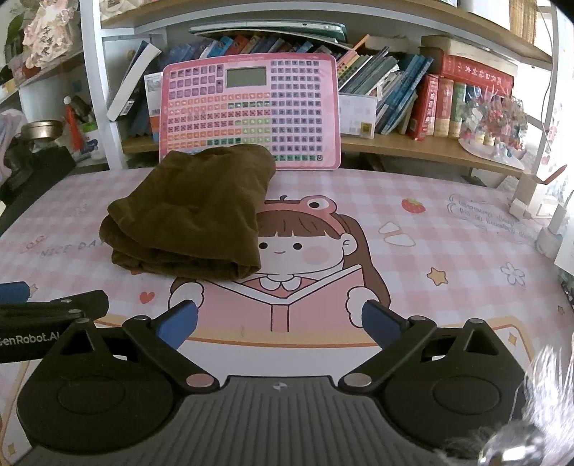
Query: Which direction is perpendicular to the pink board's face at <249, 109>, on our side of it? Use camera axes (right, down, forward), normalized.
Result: [0.02, 0.20, -0.98]
